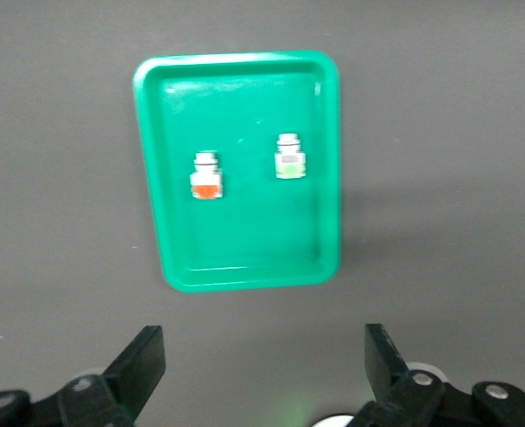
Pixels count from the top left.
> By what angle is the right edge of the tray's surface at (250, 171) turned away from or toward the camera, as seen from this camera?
2° toward the camera
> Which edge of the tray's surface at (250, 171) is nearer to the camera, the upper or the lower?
the upper edge
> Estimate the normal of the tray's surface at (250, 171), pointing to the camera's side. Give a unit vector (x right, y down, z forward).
(-0.01, 0.27, -0.96)
